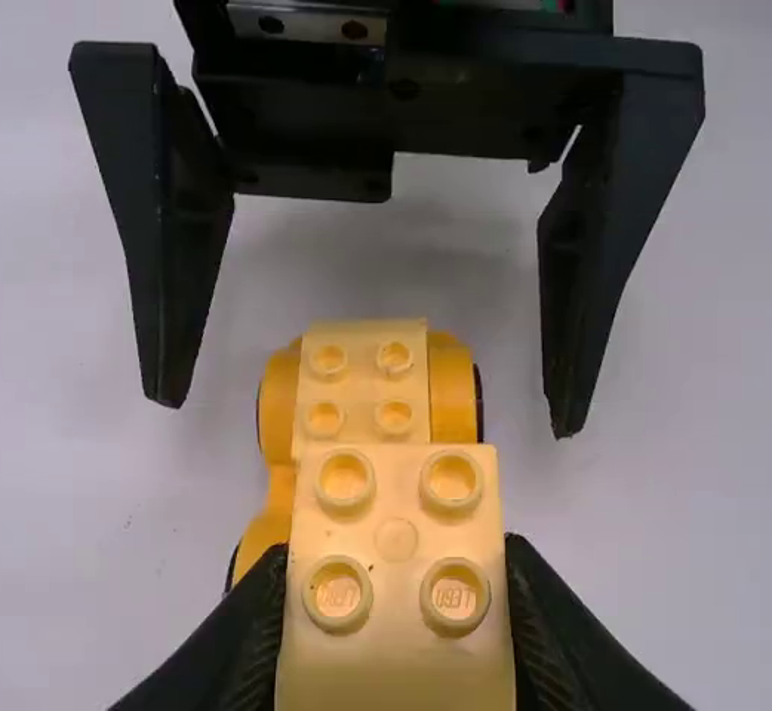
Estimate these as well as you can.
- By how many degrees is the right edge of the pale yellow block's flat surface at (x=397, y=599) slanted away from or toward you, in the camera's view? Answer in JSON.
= {"direction": "toward", "degrees": 1}
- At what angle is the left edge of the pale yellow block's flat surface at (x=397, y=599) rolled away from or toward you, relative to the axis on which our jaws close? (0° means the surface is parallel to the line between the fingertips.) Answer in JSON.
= {"direction": "away", "degrees": 1}
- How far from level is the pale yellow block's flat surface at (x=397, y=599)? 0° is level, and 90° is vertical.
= 4°.
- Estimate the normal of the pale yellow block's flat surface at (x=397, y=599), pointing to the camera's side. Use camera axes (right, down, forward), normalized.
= [-0.04, -0.50, -0.87]
